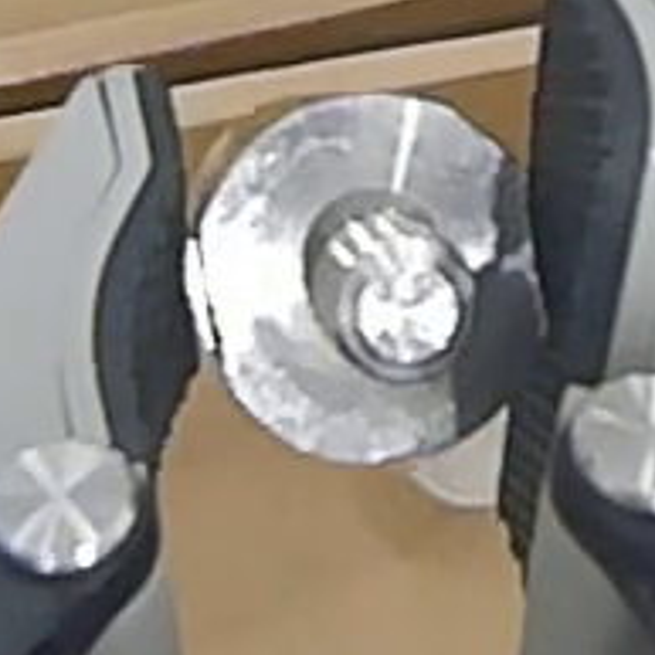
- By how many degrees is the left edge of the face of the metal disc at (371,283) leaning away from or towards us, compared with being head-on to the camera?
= Away by 2°.
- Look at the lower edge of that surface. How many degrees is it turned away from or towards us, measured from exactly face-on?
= Towards by 3°.
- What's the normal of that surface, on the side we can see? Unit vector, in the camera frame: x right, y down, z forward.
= x=-0.06, y=-0.03, z=-1.00
